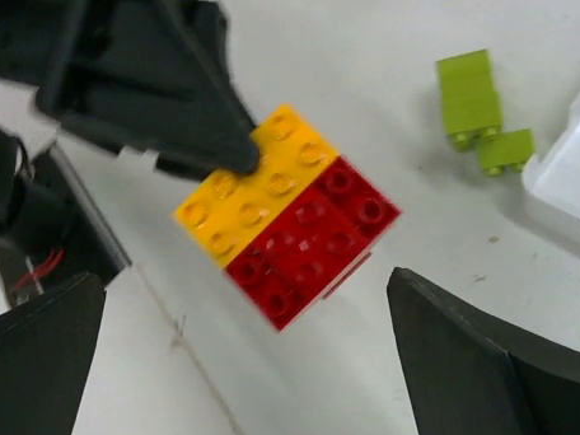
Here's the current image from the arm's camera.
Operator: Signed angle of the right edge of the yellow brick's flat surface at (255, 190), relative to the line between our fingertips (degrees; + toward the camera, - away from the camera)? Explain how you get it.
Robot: Normal (right, down, forward): [-0.15, -0.12, -0.98]
Line between the fingertips: [1.00, -0.01, 0.05]
Result: 11
